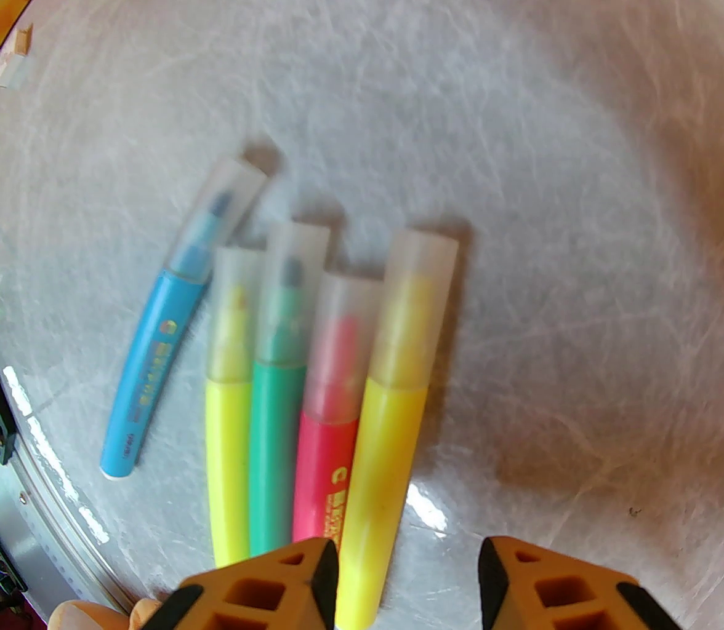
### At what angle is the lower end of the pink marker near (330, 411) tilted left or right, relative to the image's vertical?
Left by 8 degrees

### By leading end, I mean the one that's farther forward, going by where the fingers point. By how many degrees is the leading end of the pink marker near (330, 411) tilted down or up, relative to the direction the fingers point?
Up by 70 degrees

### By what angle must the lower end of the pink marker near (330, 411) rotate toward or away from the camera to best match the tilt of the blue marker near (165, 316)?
Turn it away from the camera by 8 degrees

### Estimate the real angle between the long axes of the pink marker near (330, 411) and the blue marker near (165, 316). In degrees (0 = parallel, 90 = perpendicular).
26 degrees

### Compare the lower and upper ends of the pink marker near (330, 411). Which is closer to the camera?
Upper

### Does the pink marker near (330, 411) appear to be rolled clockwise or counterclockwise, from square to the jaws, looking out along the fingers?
Clockwise

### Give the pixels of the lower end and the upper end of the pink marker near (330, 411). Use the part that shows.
(314, 544) and (350, 276)

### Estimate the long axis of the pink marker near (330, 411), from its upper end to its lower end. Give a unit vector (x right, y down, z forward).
[-0.16, 0.98, 0.09]

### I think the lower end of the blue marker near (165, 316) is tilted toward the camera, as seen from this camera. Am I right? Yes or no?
No

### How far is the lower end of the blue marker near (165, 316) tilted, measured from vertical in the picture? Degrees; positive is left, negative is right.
22

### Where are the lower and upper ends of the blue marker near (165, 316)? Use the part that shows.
(114, 480) and (245, 162)

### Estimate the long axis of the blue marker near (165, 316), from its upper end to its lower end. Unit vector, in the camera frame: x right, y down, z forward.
[-0.54, 0.81, 0.24]

